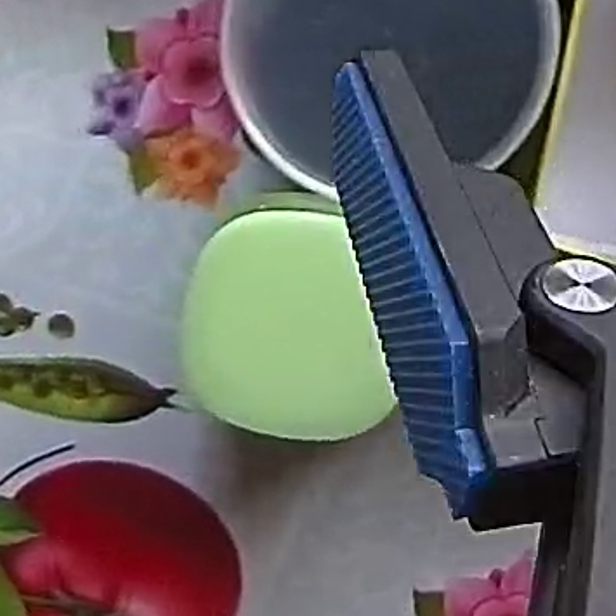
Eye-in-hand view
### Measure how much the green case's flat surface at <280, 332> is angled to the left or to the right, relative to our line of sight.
8° left

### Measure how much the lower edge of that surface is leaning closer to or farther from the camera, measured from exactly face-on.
8° farther

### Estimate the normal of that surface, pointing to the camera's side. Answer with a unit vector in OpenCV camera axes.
(-0.12, 0.11, -0.99)

